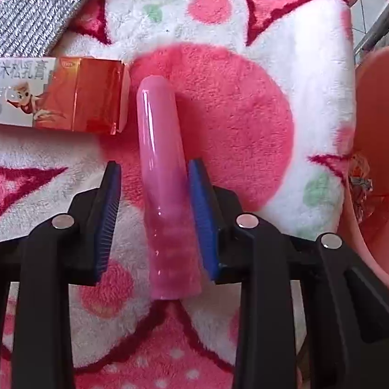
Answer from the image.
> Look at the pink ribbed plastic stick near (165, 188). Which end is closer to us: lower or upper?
The lower end.
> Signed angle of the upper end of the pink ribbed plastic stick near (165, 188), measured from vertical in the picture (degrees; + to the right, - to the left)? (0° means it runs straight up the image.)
-5
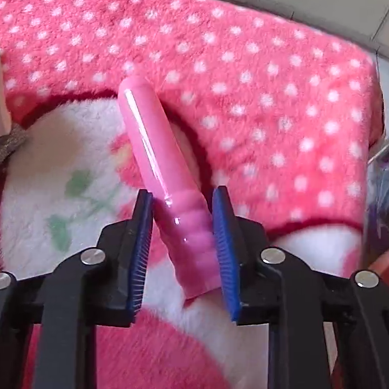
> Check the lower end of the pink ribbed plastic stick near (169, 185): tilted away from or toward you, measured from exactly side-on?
Toward me.
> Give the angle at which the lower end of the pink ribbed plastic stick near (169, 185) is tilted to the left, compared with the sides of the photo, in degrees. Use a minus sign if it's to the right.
-20
